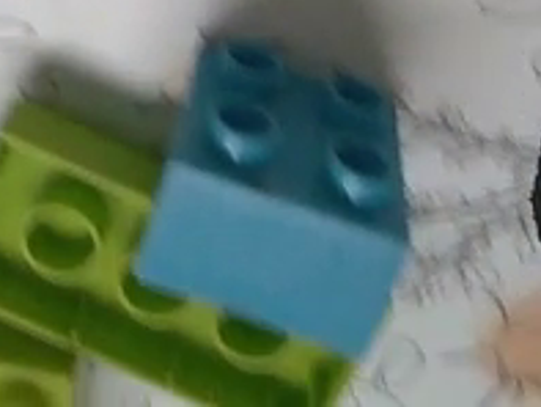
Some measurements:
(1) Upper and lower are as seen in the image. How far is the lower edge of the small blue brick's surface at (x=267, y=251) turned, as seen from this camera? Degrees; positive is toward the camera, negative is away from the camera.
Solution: -39
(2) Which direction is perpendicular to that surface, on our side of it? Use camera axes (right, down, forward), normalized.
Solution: x=-0.08, y=0.60, z=-0.80
